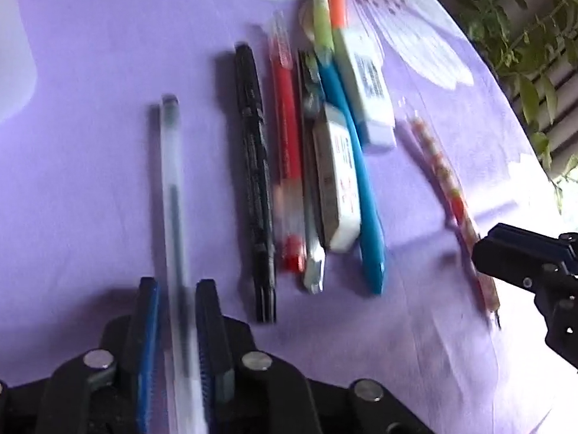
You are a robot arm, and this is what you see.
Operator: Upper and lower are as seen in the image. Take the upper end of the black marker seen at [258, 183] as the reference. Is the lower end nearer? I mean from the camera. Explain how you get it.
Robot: Ends: lower [265, 324]; upper [243, 43]
Axis, upper to lower (right, down, forward): x=0.09, y=0.95, z=-0.31
Result: yes
